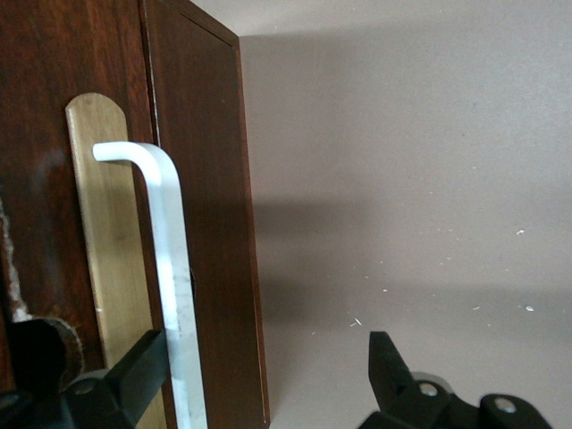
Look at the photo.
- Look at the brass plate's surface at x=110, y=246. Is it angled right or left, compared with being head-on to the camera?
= Right.
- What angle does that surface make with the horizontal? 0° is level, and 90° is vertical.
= 89 deg.
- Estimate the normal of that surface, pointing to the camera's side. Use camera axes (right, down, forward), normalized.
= (0.93, -0.03, -0.37)
